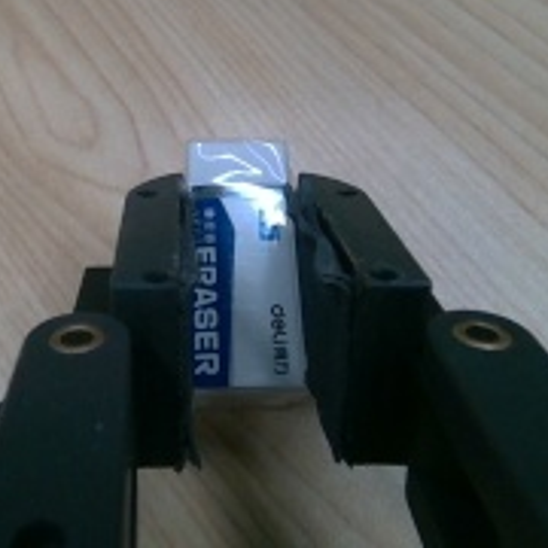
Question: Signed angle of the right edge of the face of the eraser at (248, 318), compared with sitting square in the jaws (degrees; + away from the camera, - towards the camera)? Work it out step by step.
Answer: Normal (right, down, forward): x=0.07, y=-0.15, z=-0.99
Line between the fingertips: x=0.99, y=0.00, z=0.13
Result: -4

